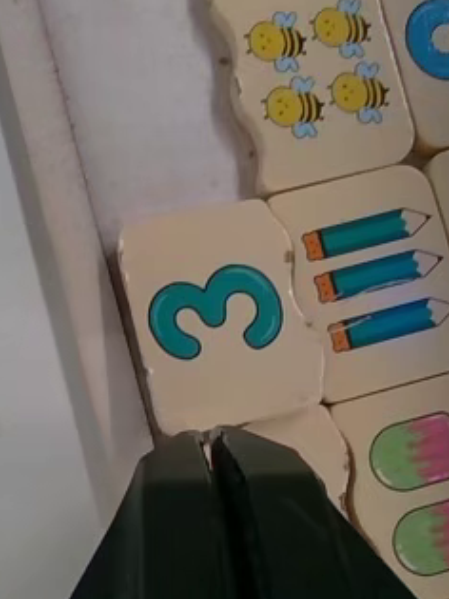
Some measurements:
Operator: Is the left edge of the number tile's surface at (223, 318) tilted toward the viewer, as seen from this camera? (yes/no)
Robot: Yes
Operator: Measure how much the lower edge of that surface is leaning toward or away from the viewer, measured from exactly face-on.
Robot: Toward the viewer by 8 degrees
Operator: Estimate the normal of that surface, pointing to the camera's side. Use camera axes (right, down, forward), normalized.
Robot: (0.18, -0.15, -0.97)
